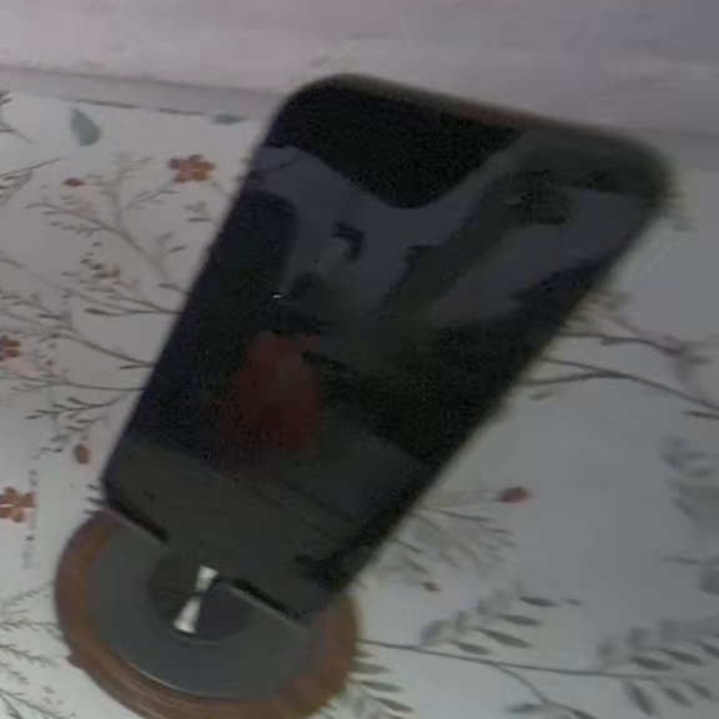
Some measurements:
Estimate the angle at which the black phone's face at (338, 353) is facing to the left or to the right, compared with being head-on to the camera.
22 degrees to the left

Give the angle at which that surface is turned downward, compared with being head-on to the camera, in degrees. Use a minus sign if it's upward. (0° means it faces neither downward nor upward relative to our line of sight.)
23

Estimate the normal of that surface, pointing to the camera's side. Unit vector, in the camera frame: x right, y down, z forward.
[-0.34, 0.37, -0.86]

